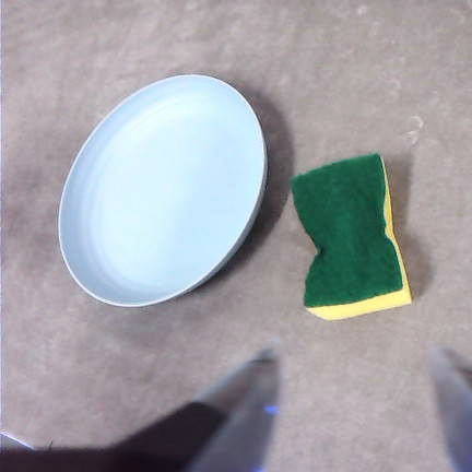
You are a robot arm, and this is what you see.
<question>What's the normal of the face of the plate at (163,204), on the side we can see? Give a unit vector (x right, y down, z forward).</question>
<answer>x=-0.54, y=-0.31, z=-0.78</answer>
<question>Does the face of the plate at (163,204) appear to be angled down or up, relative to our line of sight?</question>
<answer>up</answer>
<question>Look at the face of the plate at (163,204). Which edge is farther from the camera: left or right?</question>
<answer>the left edge</answer>
